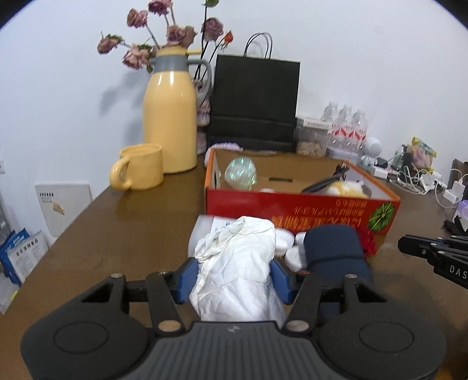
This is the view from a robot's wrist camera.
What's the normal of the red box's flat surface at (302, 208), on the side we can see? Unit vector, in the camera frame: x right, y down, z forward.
[0.05, 0.44, -0.90]
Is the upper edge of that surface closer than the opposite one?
Yes.
